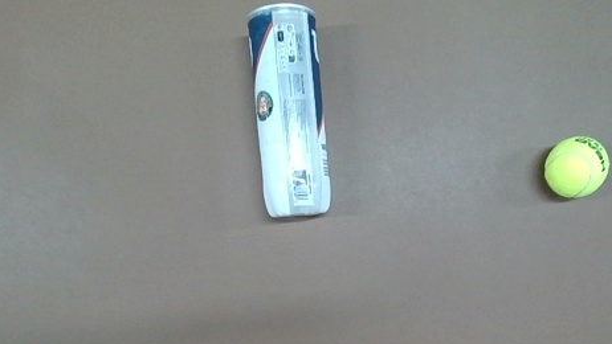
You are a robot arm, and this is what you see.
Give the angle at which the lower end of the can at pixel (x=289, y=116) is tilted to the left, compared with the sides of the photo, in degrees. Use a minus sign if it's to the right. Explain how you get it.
Ends: lower (x=299, y=215); upper (x=278, y=3)
Result: -6

